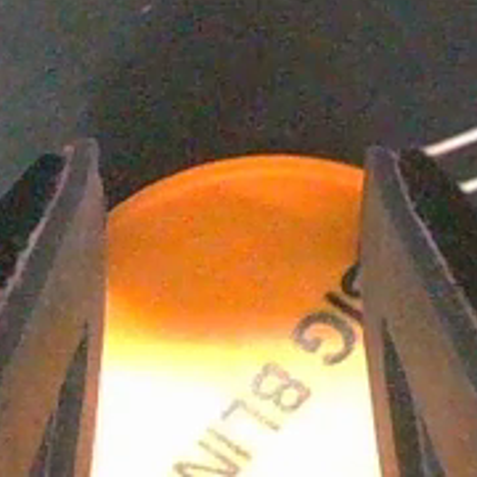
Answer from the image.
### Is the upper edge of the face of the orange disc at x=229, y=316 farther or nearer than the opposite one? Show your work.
Normal (right, down, forward): [0.00, 0.49, -0.87]
Result: nearer

